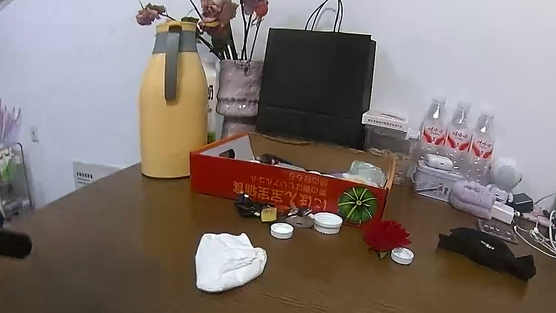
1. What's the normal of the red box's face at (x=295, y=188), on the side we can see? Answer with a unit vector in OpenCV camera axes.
x=-0.36, y=0.26, z=-0.90
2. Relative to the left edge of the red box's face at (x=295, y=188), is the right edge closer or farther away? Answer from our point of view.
Closer
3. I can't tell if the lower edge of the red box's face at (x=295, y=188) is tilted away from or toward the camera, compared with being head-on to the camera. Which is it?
Away
